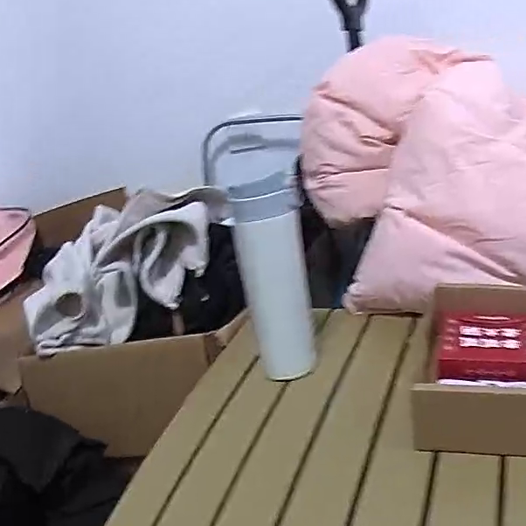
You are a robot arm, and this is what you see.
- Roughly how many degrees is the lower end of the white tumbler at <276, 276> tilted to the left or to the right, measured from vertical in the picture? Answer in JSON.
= {"direction": "right", "degrees": 10}
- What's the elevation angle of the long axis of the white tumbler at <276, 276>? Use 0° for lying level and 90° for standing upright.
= 90 degrees
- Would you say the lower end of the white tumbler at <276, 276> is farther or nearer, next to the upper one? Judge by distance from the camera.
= farther
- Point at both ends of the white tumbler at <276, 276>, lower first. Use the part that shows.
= <295, 378> and <260, 175>
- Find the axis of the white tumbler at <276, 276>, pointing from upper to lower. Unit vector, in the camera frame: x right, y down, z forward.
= (0.19, 0.92, 0.33)
